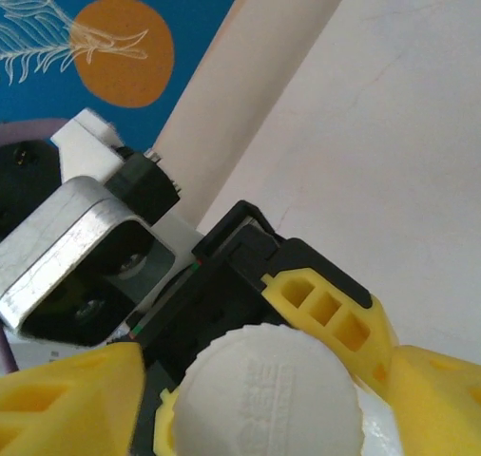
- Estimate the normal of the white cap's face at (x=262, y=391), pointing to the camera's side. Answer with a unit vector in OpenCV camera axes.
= x=-0.17, y=-0.45, z=-0.88
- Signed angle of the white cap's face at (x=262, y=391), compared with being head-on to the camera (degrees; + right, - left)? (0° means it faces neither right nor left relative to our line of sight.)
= -7
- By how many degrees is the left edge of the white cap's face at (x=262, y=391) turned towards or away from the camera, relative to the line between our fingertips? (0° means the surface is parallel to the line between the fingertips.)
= away by 7°
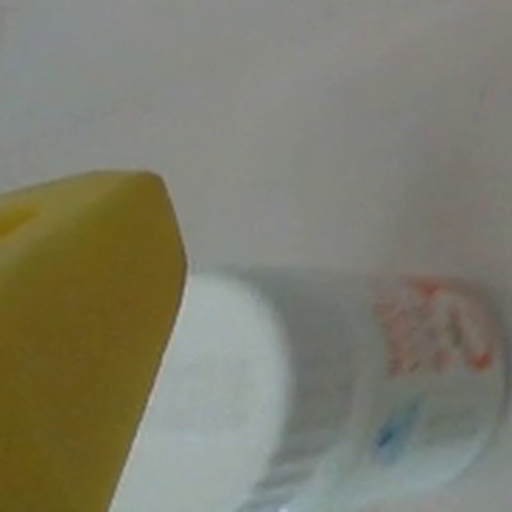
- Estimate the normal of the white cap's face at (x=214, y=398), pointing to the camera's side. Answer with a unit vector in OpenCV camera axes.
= x=-0.52, y=-0.05, z=-0.85
